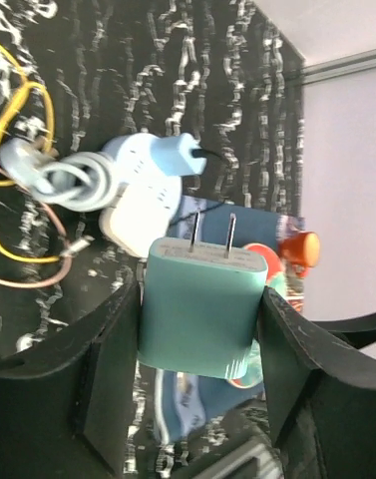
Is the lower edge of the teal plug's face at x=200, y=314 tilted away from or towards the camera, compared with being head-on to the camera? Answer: Away
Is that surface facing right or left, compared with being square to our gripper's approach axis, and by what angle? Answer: Left by 3°
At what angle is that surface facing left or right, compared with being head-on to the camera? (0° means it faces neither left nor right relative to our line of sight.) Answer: Left by 3°
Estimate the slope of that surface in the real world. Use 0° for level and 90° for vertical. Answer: 56°
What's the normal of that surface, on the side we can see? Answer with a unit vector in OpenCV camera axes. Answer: x=-0.08, y=0.25, z=-0.97
